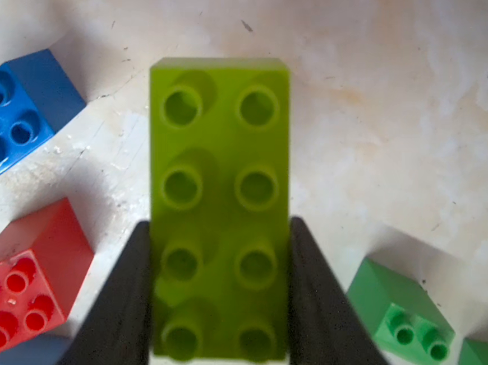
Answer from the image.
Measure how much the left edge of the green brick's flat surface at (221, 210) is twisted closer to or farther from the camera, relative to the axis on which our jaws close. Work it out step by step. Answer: Normal (right, down, forward): (0.05, 0.40, -0.92)
Line between the fingertips: (1.00, -0.01, 0.09)
Result: Farther by 2 deg
